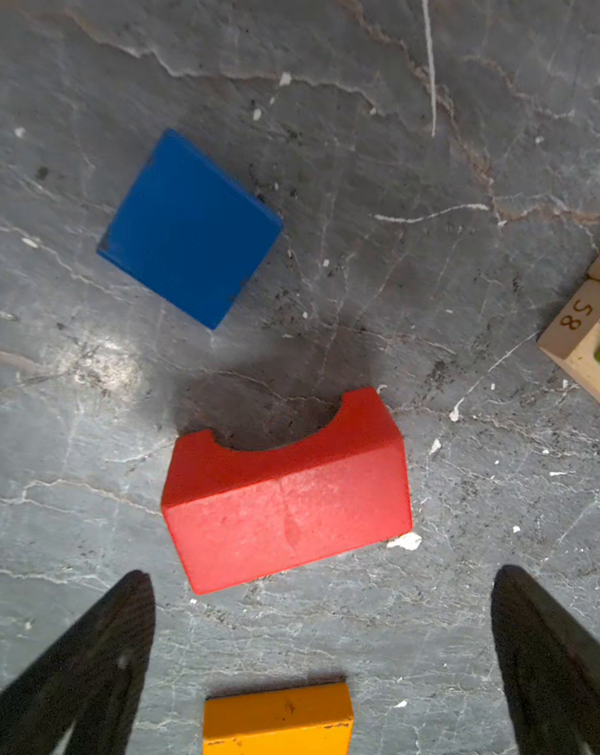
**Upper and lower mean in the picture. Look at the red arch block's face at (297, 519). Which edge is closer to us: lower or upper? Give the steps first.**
Normal (right, down, forward): [0.12, 0.39, -0.92]
Result: Upper.

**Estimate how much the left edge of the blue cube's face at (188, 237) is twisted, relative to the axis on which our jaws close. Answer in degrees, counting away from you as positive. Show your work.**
Normal (right, down, forward): [0.13, 0.41, -0.90]
Line between the fingertips: [1.00, 0.00, -0.05]
Result: -10

